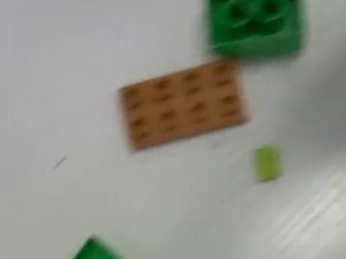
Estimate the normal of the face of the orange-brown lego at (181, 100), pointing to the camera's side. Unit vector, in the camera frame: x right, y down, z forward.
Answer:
x=-0.20, y=-0.23, z=-0.95
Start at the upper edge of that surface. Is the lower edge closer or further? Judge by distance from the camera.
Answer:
Closer
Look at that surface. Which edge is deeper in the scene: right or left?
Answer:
Left
